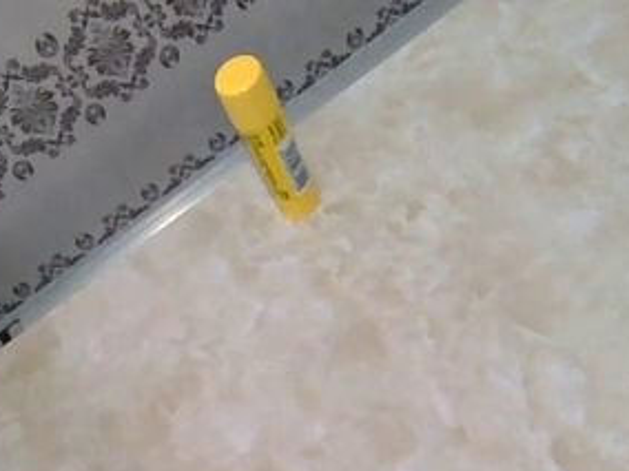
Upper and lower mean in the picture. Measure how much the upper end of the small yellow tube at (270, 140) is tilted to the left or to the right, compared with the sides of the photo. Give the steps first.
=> Ends: upper (229, 61); lower (308, 214)
Result: 27 degrees left
